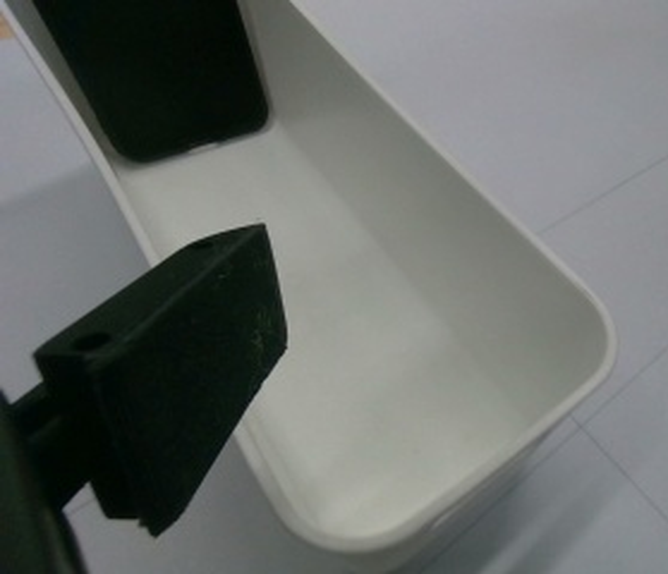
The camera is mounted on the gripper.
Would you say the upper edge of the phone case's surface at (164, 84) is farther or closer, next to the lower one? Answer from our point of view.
closer

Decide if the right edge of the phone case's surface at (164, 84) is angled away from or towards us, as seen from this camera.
away

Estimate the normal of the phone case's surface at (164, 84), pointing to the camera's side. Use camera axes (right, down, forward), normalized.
x=0.45, y=0.56, z=-0.70

